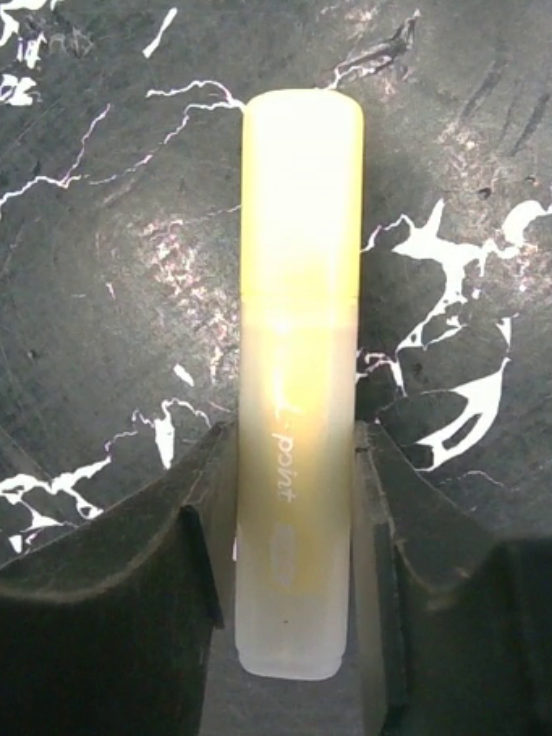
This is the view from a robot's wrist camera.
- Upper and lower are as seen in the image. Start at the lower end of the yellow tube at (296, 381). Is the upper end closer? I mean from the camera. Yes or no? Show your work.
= Ends: upper (303, 90); lower (289, 680)
Axis, lower to upper (right, down, forward): (0.02, -0.98, -0.21)
Result: Yes.
